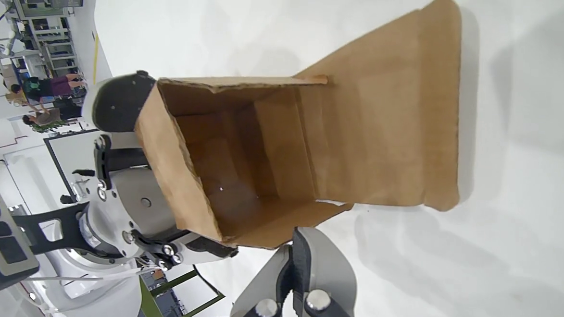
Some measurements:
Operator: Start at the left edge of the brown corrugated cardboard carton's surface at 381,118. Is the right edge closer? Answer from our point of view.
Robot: Yes
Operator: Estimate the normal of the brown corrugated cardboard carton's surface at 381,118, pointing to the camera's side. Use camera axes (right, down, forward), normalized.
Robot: [-0.74, 0.21, -0.65]
